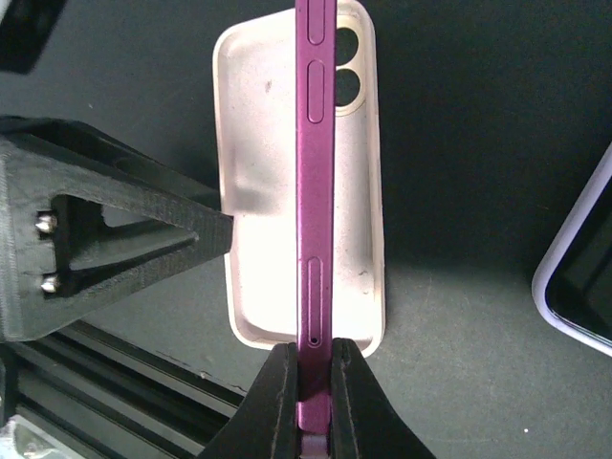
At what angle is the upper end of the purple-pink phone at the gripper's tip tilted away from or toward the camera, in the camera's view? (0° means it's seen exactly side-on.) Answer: toward by 9°
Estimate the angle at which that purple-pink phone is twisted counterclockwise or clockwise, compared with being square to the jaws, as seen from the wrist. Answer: 0°
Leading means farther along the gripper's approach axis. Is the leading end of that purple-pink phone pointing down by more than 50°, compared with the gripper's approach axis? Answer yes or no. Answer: no
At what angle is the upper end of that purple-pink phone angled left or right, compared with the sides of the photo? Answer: 0°
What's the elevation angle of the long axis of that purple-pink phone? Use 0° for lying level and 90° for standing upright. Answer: 1°
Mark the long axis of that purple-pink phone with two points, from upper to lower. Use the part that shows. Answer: (314, 0) and (314, 455)
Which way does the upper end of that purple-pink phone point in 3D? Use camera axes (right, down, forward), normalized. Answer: x=0.00, y=-0.99, z=-0.12
